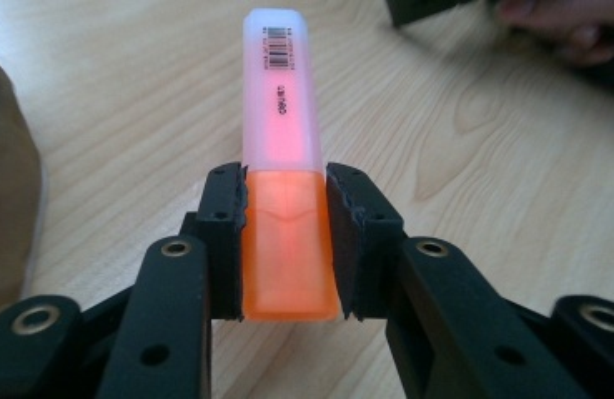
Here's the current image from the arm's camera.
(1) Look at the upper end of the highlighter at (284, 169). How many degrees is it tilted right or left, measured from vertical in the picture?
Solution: left by 4 degrees
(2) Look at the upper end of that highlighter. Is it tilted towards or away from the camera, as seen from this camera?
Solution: away
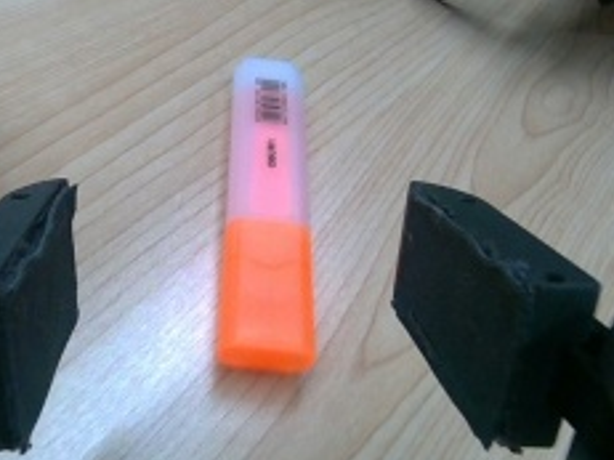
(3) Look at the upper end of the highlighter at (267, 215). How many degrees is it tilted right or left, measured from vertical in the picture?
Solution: right by 1 degree
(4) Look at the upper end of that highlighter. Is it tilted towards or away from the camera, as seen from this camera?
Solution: away
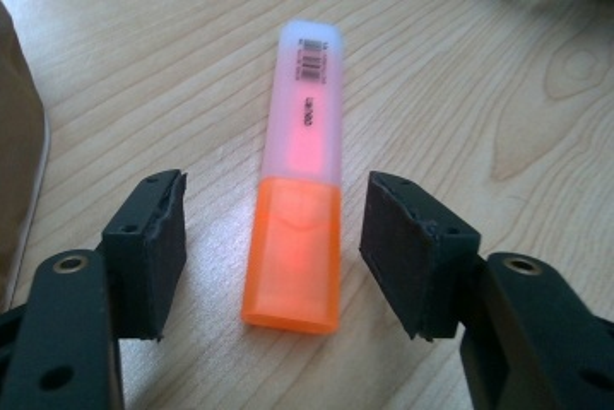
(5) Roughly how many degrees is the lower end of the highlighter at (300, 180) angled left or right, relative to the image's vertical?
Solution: left by 3 degrees
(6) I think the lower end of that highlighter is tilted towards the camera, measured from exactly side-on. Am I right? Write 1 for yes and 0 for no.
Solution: 1
